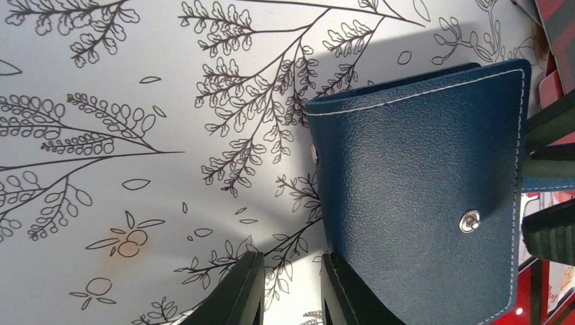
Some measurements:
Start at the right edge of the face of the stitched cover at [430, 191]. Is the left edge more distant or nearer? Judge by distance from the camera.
Nearer.

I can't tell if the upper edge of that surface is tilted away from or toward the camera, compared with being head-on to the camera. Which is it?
Toward.

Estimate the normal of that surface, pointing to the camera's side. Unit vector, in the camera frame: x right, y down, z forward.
x=0.24, y=0.24, z=-0.94

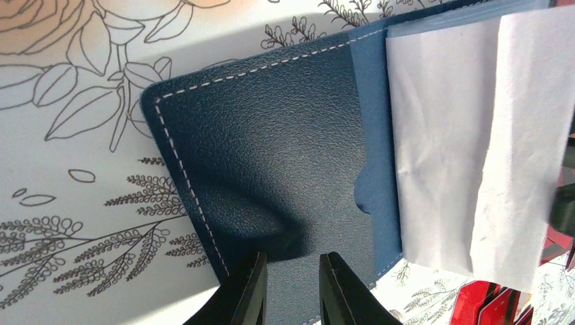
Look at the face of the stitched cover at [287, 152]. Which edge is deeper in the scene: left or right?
Right.

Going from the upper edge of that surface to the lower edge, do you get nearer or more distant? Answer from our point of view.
More distant.

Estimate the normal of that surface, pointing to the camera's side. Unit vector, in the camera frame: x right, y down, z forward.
x=0.47, y=0.27, z=-0.84

